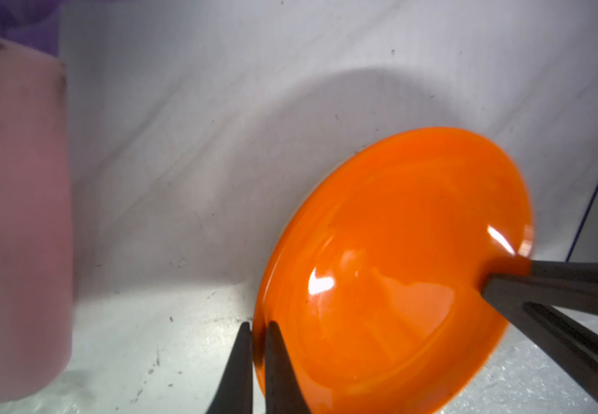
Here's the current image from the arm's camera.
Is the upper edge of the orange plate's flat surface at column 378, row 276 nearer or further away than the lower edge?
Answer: nearer
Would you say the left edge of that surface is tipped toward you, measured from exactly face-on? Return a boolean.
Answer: true
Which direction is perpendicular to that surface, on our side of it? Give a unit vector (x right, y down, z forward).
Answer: x=0.35, y=0.23, z=-0.91
